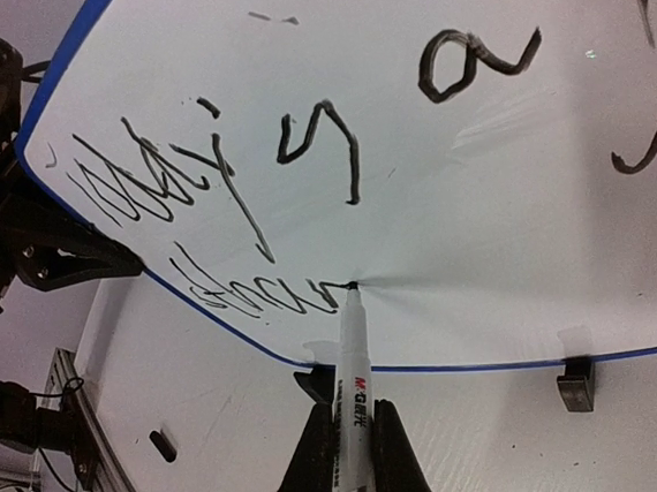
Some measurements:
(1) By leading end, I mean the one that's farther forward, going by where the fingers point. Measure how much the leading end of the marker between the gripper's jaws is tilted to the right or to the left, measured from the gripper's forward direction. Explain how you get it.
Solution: Ends: upper column 354, row 282; lower column 353, row 491
Axis, lower to upper (right, down, forward): x=0.06, y=-0.49, z=0.87
Fingers: x=0.06, y=-0.51, z=0.86
Result: 0 degrees
